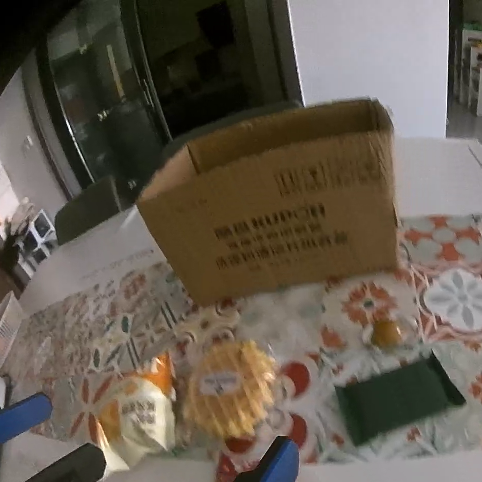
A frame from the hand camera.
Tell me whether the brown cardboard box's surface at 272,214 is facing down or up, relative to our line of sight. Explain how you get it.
Normal (right, down, forward): x=-0.17, y=0.62, z=-0.76
Result: down
